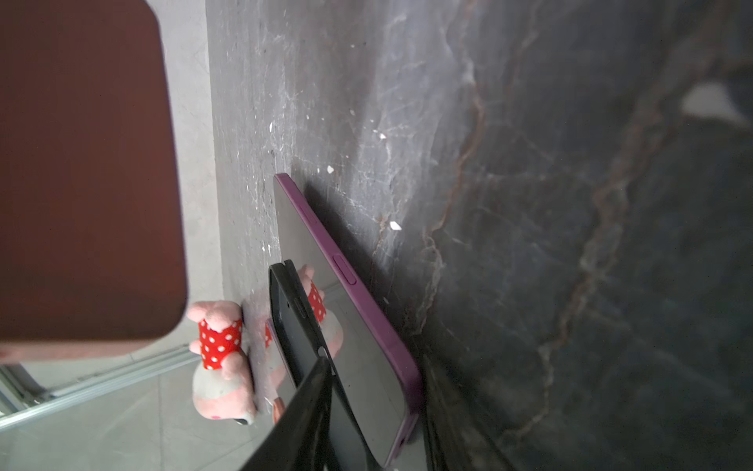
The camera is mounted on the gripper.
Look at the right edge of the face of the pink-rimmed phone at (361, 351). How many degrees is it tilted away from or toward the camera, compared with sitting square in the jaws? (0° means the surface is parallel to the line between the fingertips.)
Toward by 57 degrees.
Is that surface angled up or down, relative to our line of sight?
Down.
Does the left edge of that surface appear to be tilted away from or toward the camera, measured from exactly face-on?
Away.
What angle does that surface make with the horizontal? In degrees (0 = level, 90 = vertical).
5 degrees.
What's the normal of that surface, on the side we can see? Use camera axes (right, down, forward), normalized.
x=-0.84, y=0.19, z=-0.51
